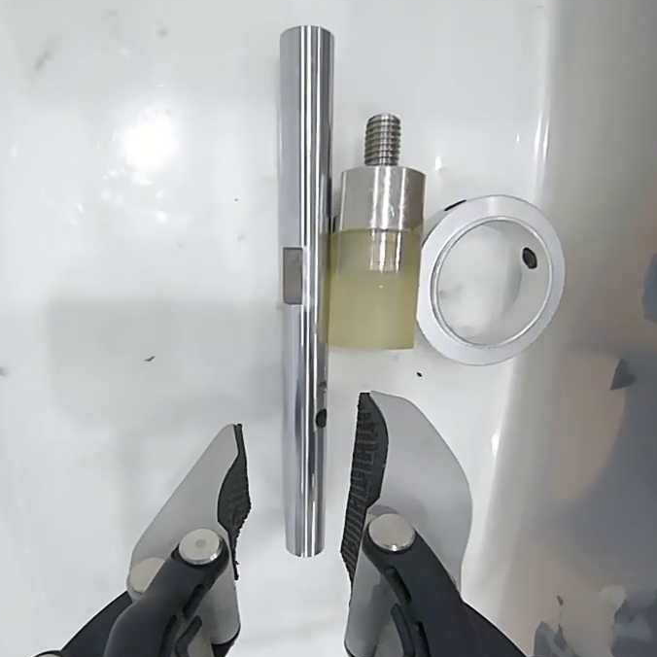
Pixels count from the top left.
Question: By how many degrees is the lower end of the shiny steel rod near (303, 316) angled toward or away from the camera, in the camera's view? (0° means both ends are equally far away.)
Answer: 7° away

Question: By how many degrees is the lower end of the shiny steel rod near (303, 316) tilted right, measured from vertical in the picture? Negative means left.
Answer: 0

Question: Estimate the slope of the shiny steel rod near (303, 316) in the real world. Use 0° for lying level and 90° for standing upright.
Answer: 1°

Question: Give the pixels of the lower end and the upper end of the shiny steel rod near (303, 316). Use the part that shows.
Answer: (300, 556) and (302, 25)

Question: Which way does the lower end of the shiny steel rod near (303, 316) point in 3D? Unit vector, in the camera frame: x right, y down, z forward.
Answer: [-0.02, 0.99, 0.12]

